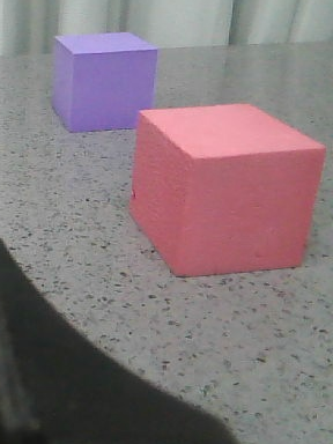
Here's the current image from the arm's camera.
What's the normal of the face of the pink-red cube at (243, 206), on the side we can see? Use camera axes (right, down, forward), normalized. x=0.39, y=0.48, z=-0.78
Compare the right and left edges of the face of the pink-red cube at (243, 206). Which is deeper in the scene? Right.
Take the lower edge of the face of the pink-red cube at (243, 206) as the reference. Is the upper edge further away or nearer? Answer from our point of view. Nearer.
